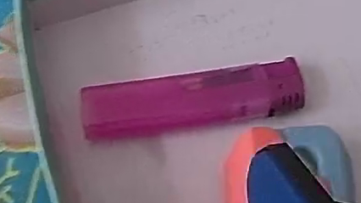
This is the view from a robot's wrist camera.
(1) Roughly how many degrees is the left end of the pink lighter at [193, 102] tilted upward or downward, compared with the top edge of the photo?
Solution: 9° down
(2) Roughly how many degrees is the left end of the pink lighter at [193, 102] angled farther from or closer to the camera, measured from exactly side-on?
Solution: 10° closer
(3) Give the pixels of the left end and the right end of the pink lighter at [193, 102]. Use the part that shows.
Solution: [80, 118] and [304, 82]
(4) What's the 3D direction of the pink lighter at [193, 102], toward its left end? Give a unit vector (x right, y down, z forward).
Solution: (-0.98, 0.14, -0.14)
